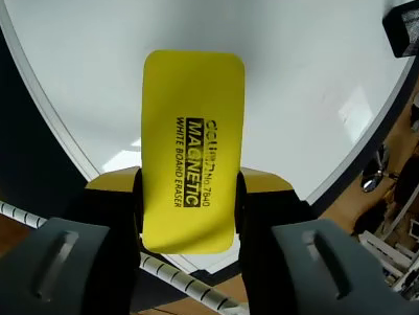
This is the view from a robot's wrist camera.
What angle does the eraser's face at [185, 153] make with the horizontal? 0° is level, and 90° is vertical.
5°

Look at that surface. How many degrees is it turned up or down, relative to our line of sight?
14° down

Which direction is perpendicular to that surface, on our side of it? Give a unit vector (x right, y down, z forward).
x=0.12, y=0.26, z=-0.96

